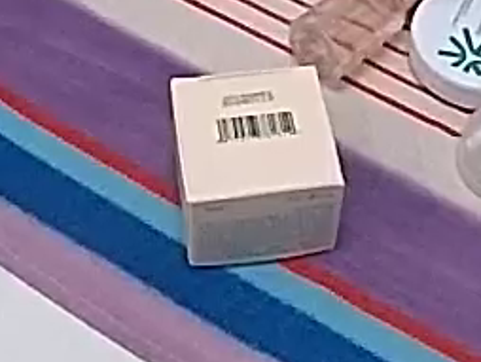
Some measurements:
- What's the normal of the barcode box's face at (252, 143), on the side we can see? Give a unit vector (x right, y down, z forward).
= [0.02, -0.50, -0.86]
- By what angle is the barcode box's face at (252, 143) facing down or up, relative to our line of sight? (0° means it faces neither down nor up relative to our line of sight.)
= 32° up.
